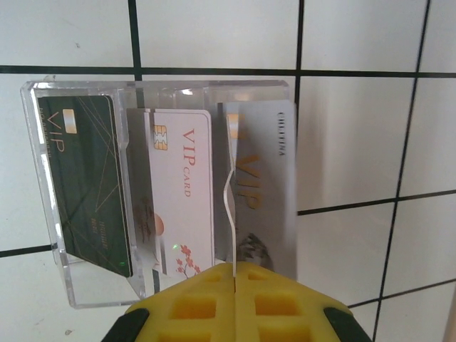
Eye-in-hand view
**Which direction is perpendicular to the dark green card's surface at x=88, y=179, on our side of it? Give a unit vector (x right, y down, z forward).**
[-0.46, 0.23, -0.86]

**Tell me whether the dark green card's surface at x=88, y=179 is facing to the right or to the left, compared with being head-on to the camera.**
to the left

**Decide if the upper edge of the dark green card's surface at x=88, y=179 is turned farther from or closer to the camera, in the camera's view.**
closer to the camera

